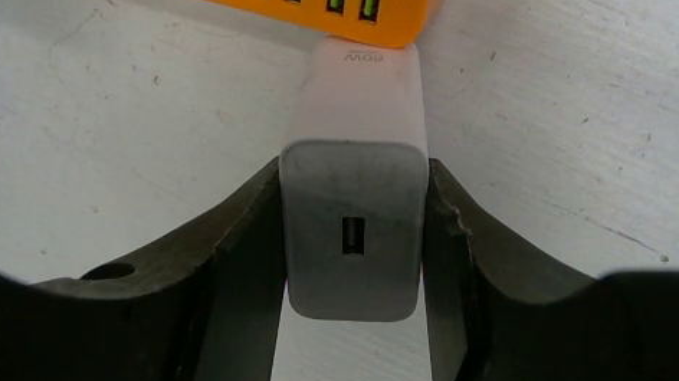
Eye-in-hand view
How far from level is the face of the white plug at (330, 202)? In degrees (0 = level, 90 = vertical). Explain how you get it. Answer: Normal (right, down, forward): (-0.07, 0.53, -0.84)
Up: (-0.30, 0.38, -0.87)
Result: 16 degrees.
